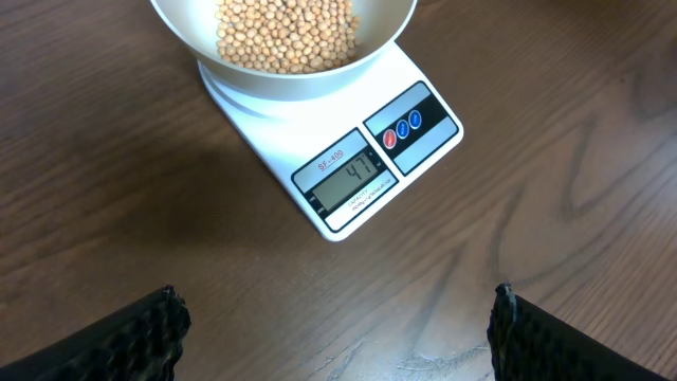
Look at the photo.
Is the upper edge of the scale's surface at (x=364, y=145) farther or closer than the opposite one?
farther
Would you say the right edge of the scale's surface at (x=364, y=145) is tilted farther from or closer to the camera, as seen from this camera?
farther from the camera
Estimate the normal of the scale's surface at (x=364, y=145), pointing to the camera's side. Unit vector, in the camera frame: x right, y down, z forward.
[0.22, -0.13, -0.97]
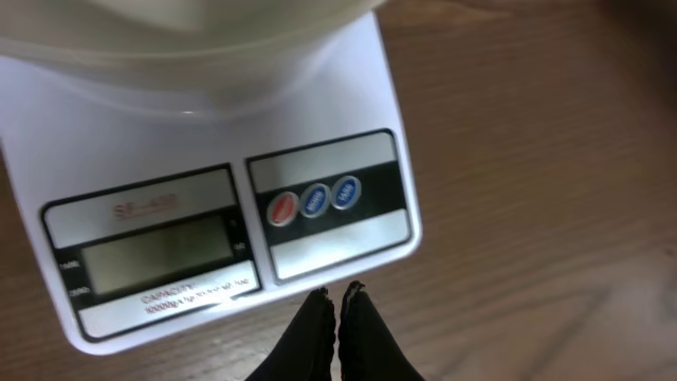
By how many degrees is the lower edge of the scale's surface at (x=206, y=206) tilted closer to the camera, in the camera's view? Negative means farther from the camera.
-7
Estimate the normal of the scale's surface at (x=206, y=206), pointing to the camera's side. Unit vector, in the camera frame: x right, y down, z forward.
[0.28, 0.07, -0.96]
